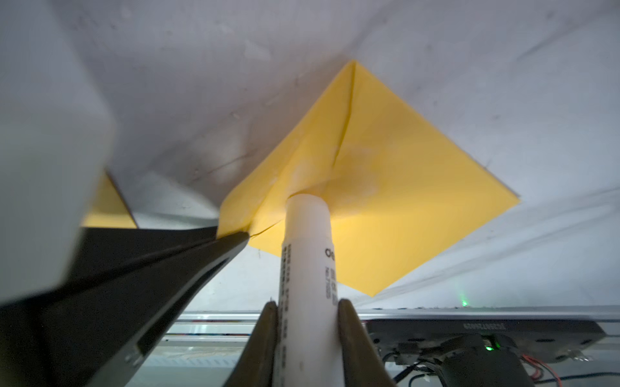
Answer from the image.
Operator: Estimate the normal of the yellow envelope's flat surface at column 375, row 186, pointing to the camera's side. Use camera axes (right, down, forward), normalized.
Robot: x=0.00, y=0.62, z=-0.78
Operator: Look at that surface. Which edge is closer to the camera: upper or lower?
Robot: the upper edge
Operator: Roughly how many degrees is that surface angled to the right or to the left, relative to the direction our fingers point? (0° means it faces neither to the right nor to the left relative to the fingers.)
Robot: 0°
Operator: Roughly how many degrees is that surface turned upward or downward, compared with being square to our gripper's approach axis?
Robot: downward by 11°
